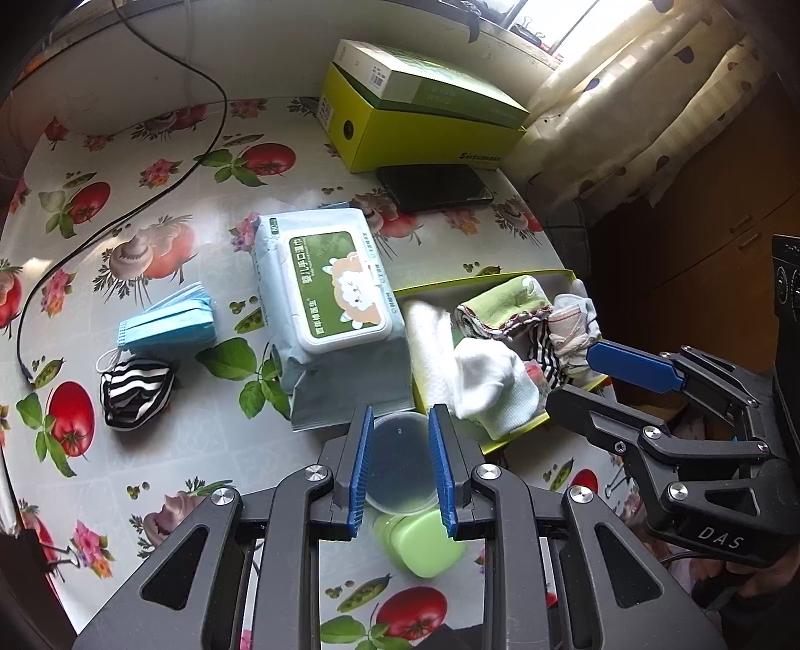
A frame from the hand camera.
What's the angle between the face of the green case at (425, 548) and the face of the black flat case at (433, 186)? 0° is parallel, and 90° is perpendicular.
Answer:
0°
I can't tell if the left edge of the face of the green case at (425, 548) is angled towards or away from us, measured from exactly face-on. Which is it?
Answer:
towards us
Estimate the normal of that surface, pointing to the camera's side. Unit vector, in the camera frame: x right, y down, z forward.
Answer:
(0.34, -0.35, -0.87)
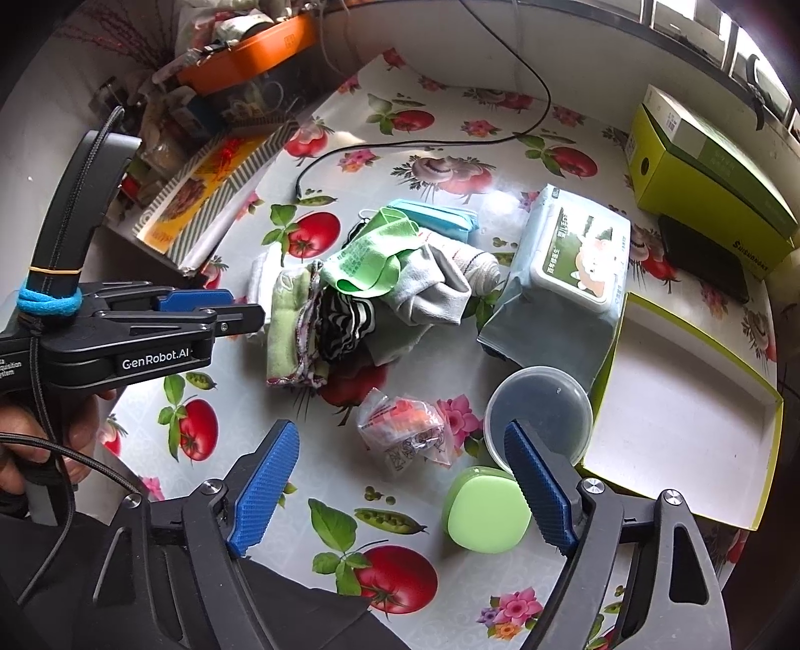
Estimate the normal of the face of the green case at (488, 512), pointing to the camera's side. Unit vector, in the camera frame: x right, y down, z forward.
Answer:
(-0.17, -0.38, -0.91)
